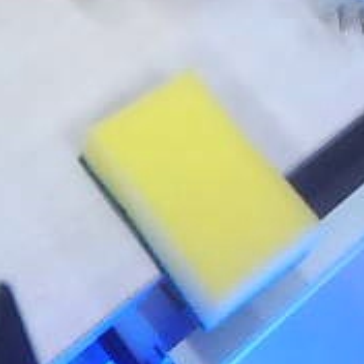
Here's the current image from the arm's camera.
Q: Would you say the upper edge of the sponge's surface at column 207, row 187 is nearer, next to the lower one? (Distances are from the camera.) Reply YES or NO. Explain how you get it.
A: Normal (right, down, forward): x=0.20, y=-0.39, z=-0.90
Result: NO
